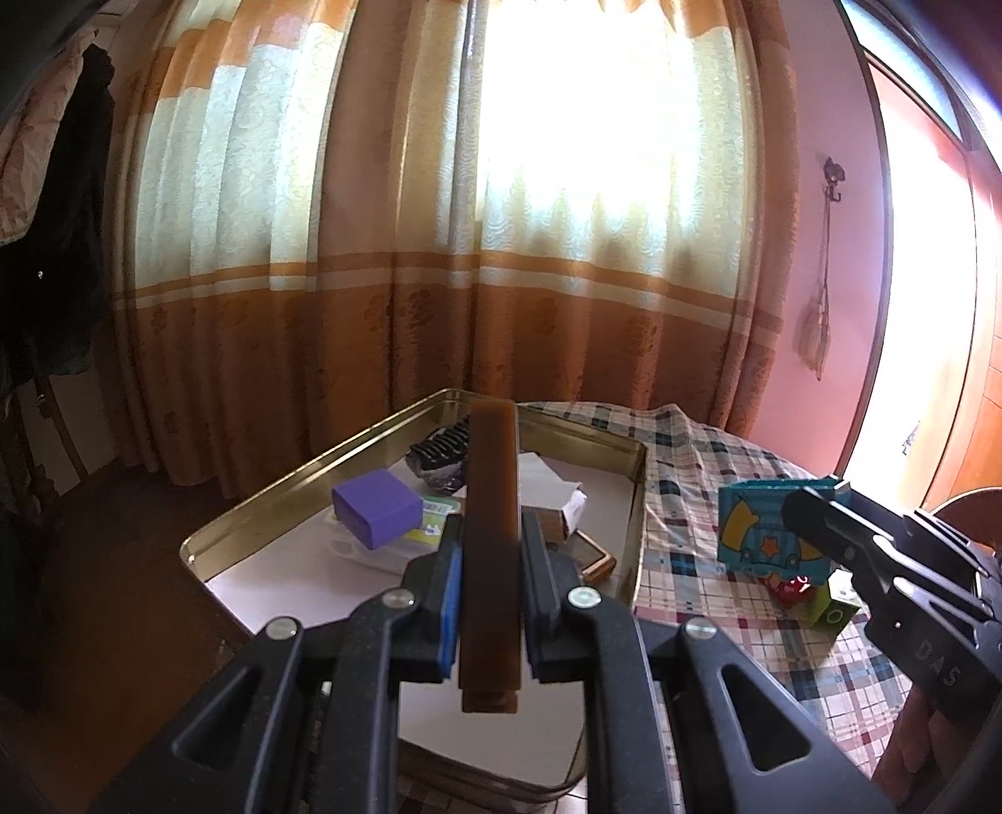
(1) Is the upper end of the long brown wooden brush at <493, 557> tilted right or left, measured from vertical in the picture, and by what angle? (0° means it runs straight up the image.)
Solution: 1 degree right
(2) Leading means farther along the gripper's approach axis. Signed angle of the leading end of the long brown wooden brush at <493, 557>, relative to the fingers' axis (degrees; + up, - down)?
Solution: 41
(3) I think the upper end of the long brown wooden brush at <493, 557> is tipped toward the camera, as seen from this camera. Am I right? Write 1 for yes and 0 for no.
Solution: 0
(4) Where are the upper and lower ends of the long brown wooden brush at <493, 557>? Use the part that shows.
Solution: <494, 398> and <490, 713>
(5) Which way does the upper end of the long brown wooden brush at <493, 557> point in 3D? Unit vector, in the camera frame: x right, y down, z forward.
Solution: (0.00, -0.80, 0.60)
